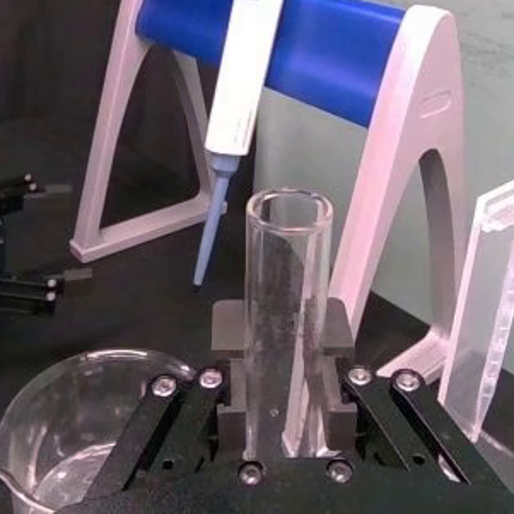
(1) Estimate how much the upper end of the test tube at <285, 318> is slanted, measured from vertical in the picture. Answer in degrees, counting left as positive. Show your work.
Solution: Ends: upper <294, 190>; lower <275, 461>
Result: -4
